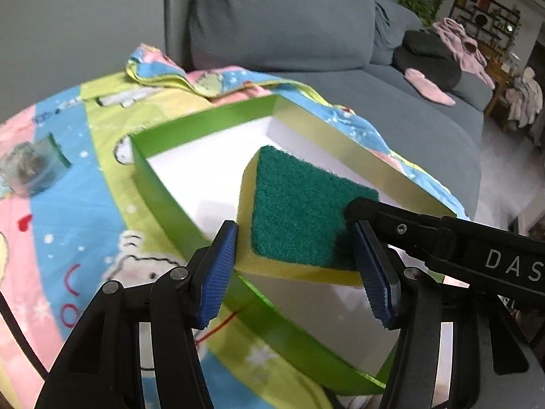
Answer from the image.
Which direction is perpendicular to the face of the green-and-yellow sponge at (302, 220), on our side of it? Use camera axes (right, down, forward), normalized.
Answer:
x=0.42, y=-0.36, z=-0.83
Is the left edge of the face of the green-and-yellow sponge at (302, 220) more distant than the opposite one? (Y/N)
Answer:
N
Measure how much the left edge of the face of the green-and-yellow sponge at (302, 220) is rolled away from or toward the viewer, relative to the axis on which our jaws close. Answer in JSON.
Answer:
{"direction": "toward", "degrees": 29}
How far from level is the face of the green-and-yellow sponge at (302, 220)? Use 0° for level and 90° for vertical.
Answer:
22°
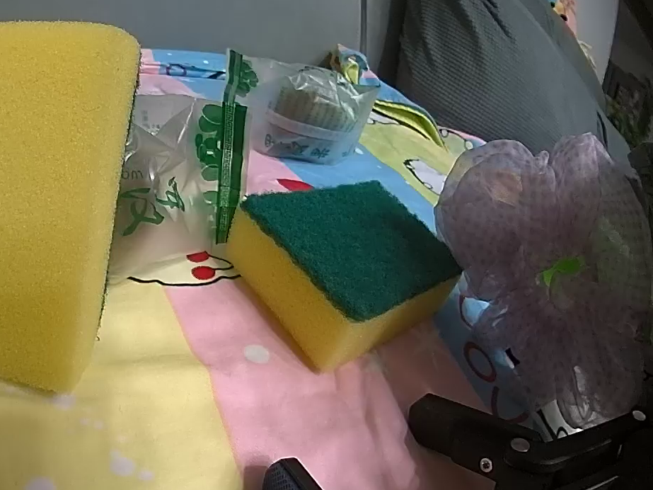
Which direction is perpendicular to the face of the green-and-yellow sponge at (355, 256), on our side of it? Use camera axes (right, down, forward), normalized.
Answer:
x=0.40, y=-0.74, z=-0.54
